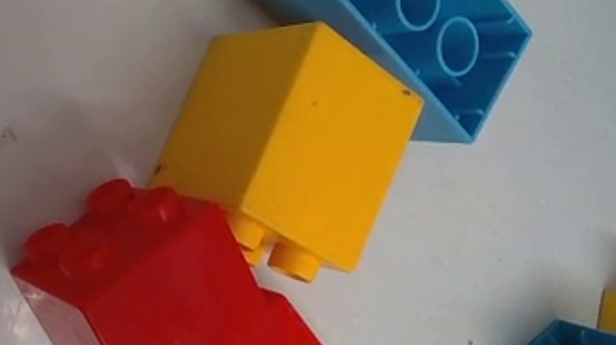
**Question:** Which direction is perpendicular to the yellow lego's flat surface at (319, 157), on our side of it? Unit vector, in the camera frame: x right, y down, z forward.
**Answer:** (0.68, 0.08, -0.73)

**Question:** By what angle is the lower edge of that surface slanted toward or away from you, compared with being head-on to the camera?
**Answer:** 5 deg away

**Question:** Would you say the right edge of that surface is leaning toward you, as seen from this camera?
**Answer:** no

